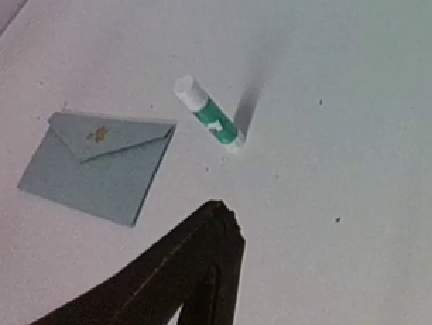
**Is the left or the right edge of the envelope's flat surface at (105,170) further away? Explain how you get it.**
Normal (right, down, forward): (-0.54, -0.47, -0.70)
Result: Left.

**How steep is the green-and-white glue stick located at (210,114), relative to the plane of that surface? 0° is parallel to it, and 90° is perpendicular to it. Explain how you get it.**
Ends: upper (178,79); lower (242,148)
Axis, lower to upper (right, down, forward): (-0.55, -0.50, -0.66)
Other normal: (-0.54, -0.47, -0.70)
Result: 87 deg.

